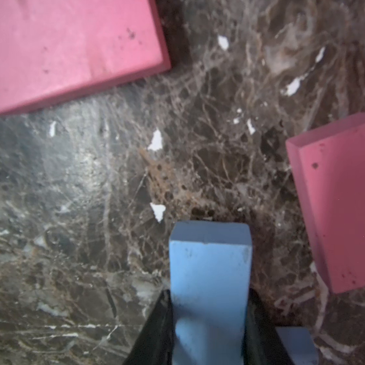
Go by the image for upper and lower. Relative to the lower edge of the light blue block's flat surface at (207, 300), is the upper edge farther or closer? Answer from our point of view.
Closer.

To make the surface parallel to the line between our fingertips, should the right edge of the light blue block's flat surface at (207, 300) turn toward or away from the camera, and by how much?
Turn it 2 degrees away from the camera.

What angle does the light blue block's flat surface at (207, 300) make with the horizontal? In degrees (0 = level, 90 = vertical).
4 degrees.

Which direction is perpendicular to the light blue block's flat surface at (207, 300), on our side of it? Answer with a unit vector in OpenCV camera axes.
x=-0.14, y=0.29, z=-0.95

